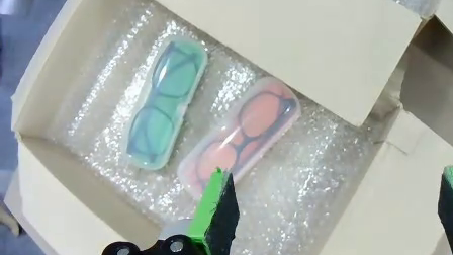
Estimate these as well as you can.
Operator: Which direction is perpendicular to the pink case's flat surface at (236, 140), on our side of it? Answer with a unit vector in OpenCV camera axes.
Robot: [-0.21, -0.11, -0.97]
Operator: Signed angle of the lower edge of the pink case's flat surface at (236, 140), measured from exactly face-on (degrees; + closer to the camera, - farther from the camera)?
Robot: 5
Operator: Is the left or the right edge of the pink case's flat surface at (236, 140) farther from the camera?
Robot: Left
